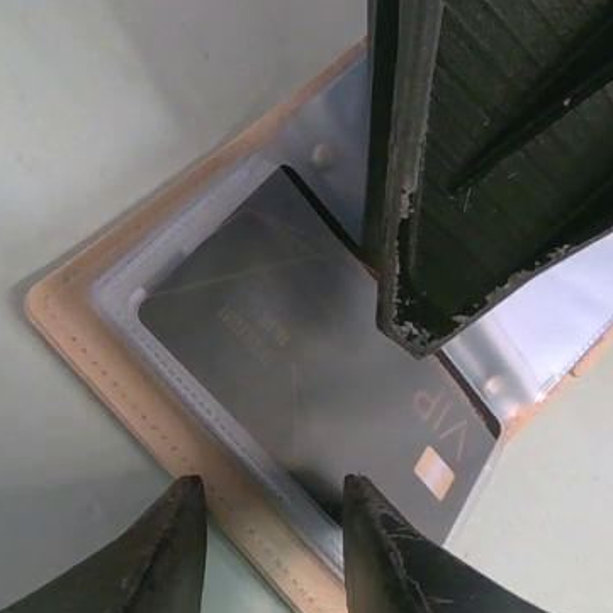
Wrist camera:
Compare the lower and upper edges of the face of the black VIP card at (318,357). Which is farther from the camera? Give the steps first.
Normal (right, down, forward): (0.50, -0.31, -0.81)
Result: Upper.
